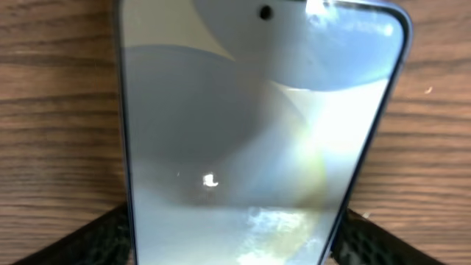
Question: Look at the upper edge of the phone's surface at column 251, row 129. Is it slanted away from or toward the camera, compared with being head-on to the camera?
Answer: toward

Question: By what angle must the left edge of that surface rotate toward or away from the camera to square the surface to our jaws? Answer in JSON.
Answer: {"turn": "none", "degrees": 0}

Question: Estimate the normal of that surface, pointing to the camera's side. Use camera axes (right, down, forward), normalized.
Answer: [0.00, 0.38, -0.93]

